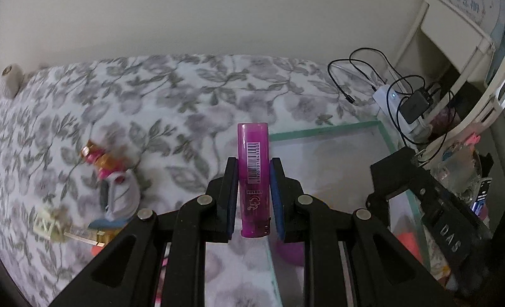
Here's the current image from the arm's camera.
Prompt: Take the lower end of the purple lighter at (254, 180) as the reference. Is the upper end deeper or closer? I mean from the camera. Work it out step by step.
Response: Ends: upper (252, 123); lower (257, 237)
Axis, lower to upper (right, down, forward): [-0.04, -0.99, -0.10]
Result: closer

